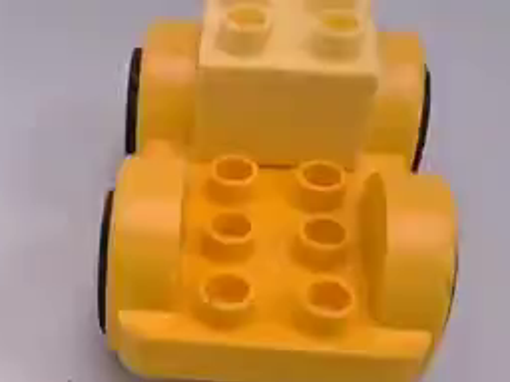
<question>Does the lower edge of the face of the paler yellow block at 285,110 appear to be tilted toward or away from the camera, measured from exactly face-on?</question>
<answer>Away.</answer>
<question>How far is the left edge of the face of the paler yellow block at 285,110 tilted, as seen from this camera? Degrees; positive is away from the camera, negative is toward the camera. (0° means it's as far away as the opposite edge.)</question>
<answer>-3</answer>
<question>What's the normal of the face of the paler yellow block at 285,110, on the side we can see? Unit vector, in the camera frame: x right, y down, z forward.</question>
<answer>(0.01, 0.40, -0.92)</answer>
